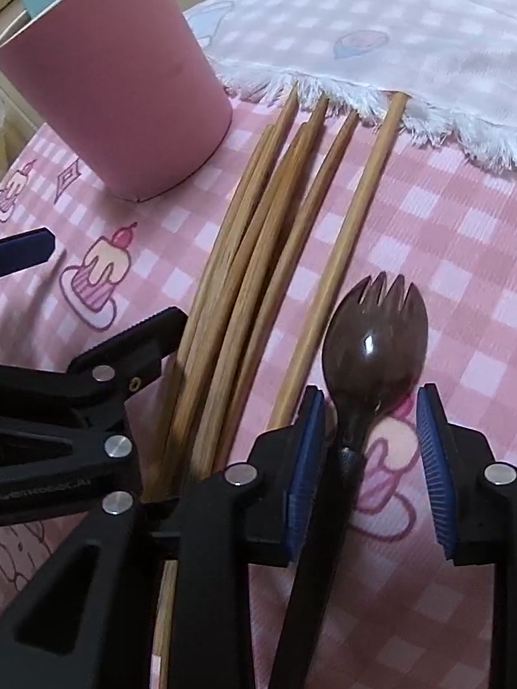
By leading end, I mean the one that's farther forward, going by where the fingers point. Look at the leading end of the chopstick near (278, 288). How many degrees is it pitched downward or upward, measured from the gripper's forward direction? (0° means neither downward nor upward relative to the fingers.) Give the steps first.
Ends: upper (353, 111); lower (215, 470)
Axis, lower to upper (right, down, forward): [0.35, -0.93, 0.12]
Fingers: [0.25, -0.37, 0.89]
Result: 56° upward
